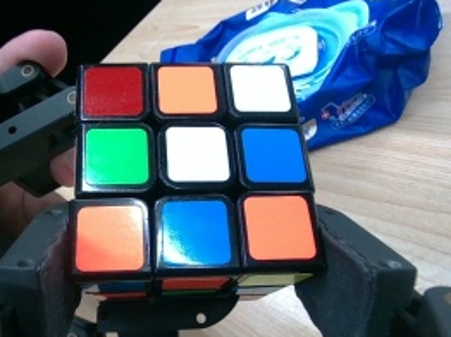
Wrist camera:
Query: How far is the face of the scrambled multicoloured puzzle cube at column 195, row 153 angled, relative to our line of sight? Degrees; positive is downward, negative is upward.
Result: -26
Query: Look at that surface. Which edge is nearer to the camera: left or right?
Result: Left.
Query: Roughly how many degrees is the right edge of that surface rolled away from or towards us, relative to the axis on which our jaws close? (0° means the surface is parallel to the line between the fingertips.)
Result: Away by 1°.
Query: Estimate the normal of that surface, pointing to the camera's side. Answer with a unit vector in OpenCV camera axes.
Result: x=0.20, y=-0.40, z=-0.89
